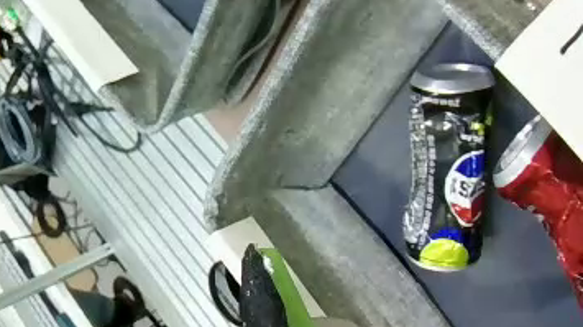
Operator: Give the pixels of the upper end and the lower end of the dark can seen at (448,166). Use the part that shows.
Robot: (451,63) and (439,269)
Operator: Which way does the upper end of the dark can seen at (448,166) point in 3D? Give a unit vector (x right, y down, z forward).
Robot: [-0.02, -0.95, -0.30]
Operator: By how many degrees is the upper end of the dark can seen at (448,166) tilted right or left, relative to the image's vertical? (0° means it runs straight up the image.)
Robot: 3 degrees right.
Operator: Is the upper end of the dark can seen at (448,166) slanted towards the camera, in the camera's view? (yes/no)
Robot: Yes.
